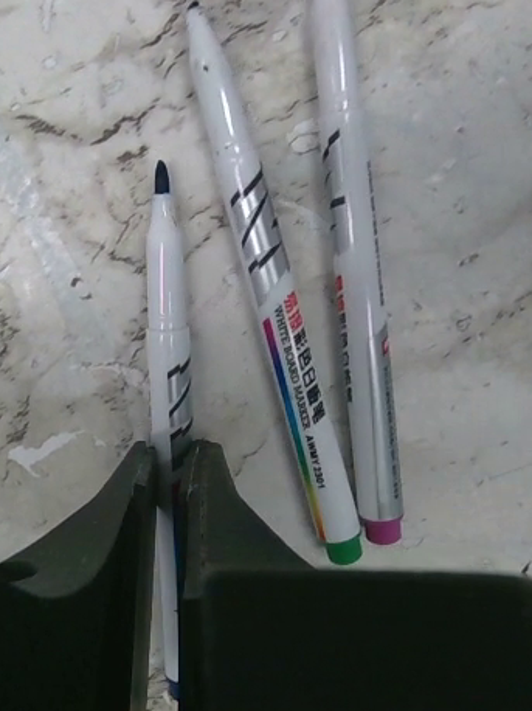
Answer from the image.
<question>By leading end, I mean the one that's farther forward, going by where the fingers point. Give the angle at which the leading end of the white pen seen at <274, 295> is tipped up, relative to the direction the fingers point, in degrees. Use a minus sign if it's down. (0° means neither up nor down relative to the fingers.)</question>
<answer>52</answer>
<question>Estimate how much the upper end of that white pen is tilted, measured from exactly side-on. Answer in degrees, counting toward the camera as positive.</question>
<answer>7</answer>
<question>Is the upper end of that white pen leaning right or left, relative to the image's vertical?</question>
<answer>left</answer>
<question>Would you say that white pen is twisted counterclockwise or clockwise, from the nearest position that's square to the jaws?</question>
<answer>counterclockwise</answer>
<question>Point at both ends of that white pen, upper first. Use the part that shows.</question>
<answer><192, 4> and <348, 563></answer>
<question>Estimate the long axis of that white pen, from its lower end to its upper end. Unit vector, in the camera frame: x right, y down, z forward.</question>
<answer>(-0.27, -0.94, -0.19)</answer>
